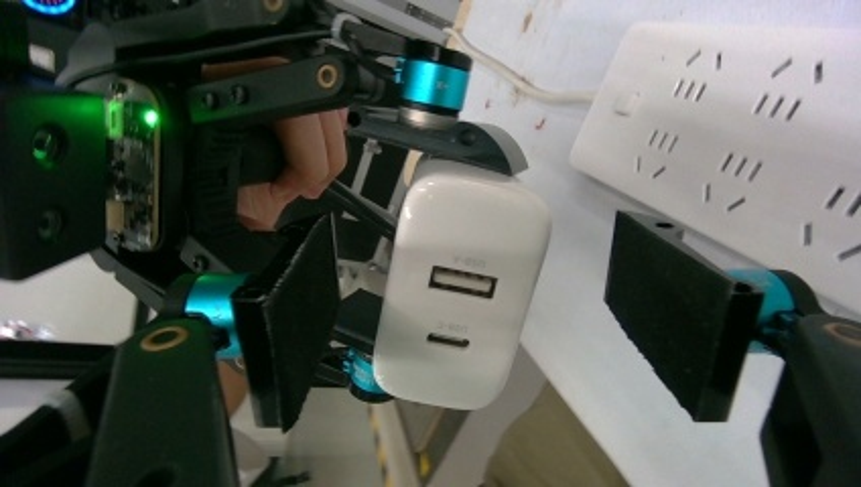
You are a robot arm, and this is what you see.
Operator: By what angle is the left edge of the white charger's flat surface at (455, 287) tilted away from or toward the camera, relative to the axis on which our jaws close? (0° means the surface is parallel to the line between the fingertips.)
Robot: away from the camera by 3 degrees
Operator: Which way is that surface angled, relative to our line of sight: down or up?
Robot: down
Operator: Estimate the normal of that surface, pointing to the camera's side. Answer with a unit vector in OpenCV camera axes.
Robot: x=-0.05, y=0.22, z=-0.97
